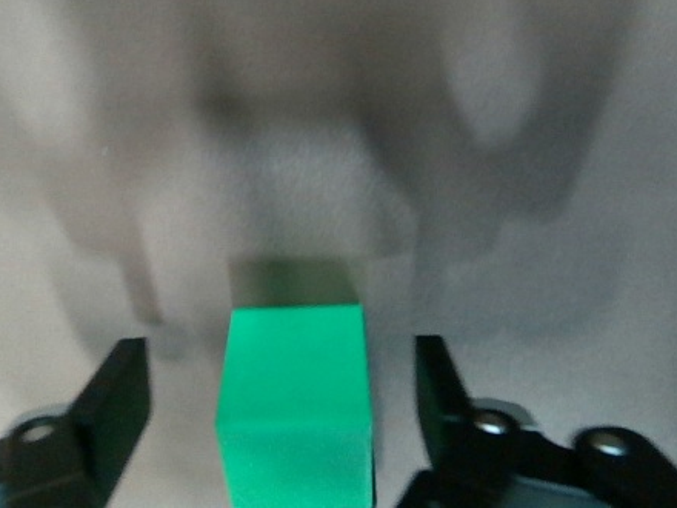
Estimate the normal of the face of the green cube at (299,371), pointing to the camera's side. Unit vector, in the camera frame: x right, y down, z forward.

[0.01, -0.85, -0.53]

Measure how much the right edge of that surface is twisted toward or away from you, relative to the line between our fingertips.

0 degrees

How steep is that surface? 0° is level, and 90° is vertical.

80 degrees

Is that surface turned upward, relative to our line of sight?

yes

